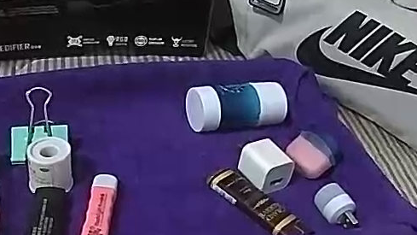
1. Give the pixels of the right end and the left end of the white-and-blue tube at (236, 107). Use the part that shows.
(288, 104) and (184, 111)
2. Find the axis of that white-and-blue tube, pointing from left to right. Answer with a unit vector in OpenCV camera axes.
[0.92, -0.09, 0.38]
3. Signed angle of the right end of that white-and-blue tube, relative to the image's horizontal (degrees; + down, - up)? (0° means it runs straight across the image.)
-4
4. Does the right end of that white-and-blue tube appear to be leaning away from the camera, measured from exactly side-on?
yes
